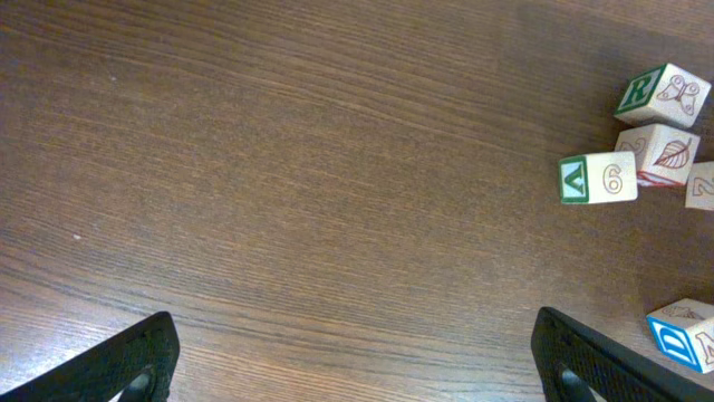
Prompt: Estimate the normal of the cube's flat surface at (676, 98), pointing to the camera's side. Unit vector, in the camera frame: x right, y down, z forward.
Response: x=0.02, y=0.00, z=-1.00

